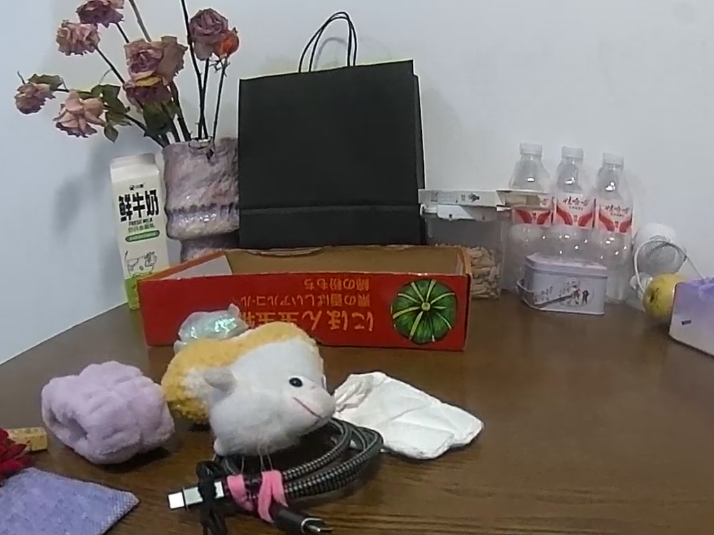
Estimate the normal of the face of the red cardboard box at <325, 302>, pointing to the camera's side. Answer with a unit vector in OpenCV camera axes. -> x=-0.16, y=0.20, z=-0.97
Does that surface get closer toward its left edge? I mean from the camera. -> no
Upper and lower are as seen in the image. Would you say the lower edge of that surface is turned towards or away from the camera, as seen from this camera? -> away from the camera
